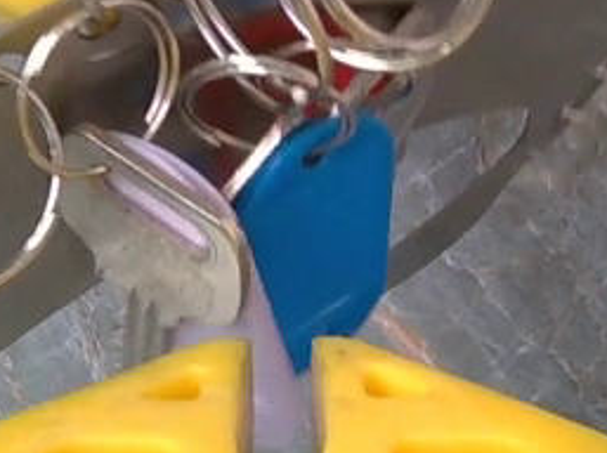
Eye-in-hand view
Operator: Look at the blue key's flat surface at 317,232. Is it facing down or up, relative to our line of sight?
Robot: Down.
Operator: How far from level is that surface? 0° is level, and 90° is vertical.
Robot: 71 degrees.
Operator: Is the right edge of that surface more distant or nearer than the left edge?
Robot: More distant.
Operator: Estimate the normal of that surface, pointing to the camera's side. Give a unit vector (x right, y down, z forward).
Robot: x=0.55, y=0.57, z=-0.62
